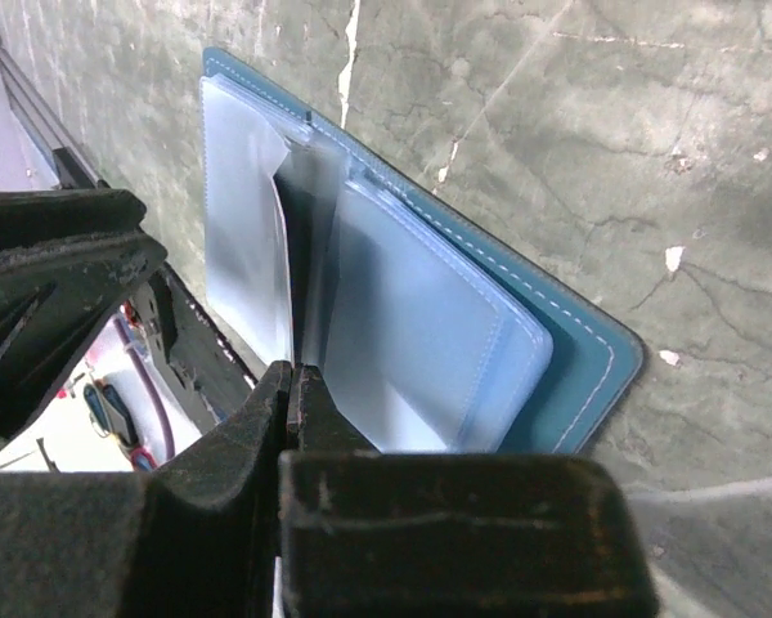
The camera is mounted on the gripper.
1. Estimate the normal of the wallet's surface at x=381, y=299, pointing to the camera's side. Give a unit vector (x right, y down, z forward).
x=-0.75, y=0.30, z=-0.59
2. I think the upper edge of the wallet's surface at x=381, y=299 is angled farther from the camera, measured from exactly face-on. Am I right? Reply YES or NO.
NO
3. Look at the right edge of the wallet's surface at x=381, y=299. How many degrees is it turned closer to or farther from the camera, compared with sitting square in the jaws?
54 degrees closer
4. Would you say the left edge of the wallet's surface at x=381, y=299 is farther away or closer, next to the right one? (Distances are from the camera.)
farther away
